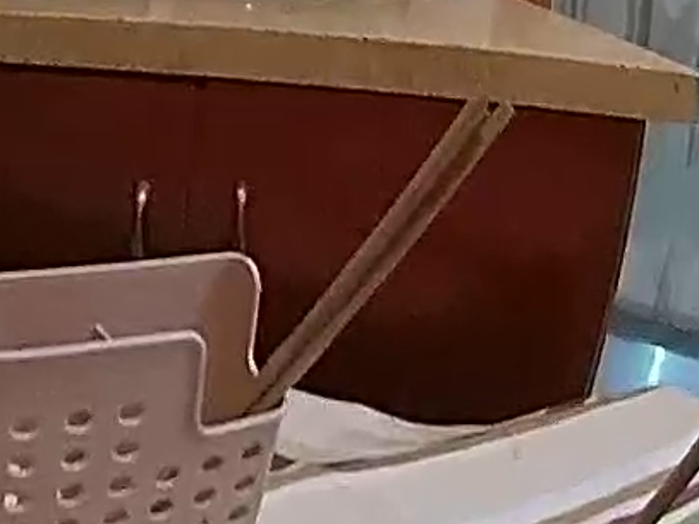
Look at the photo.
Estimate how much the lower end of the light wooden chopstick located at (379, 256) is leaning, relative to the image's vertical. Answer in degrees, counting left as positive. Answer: 38
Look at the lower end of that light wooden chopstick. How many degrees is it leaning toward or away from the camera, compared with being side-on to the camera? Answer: 7° away
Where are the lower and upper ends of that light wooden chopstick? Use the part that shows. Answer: (249, 409) and (498, 95)
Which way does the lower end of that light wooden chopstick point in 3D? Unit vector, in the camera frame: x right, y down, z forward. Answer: (-0.64, 0.75, 0.14)
